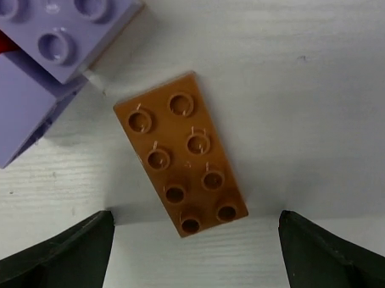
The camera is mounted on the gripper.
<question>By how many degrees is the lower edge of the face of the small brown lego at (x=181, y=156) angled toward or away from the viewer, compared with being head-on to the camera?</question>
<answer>22 deg away</answer>
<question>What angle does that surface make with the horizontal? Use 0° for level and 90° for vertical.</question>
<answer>1 deg</answer>
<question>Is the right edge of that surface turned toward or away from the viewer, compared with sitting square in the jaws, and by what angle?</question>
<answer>1 deg away</answer>
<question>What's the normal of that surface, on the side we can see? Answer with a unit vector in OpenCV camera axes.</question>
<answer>[0.00, 0.34, -0.94]</answer>
